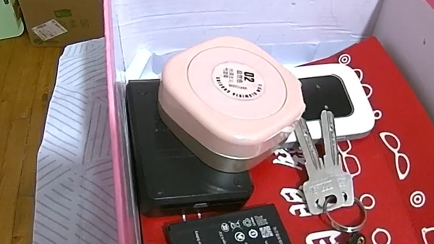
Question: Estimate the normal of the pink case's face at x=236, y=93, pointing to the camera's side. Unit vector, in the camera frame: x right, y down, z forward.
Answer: [0.20, -0.58, -0.79]

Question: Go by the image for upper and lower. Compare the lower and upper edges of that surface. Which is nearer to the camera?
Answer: lower

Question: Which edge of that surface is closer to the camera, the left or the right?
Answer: left

